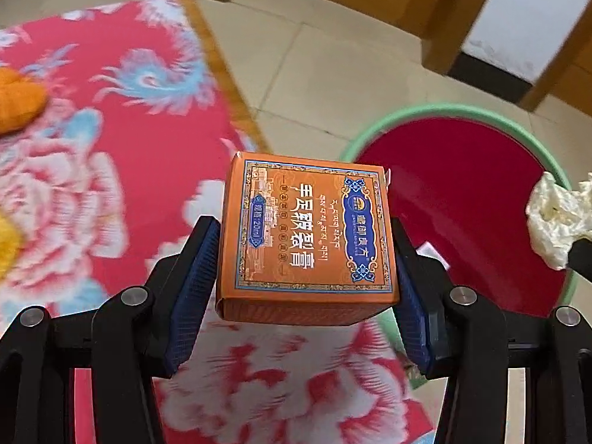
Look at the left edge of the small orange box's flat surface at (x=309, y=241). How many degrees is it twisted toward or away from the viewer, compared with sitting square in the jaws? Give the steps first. Normal (right, down, forward): x=0.13, y=-0.36, z=-0.92
Line between the fingertips: x=1.00, y=0.01, z=-0.01
Result: 7° toward the viewer.
